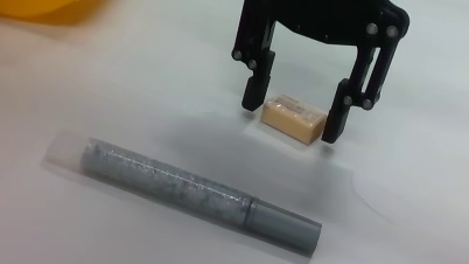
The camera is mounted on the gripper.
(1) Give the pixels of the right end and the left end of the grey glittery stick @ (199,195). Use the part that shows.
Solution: (317,241) and (83,152)
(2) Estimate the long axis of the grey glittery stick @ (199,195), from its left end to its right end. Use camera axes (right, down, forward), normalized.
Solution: (0.94, 0.33, -0.12)
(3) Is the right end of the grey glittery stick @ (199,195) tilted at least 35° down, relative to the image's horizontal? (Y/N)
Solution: N
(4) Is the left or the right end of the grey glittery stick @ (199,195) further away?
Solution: left
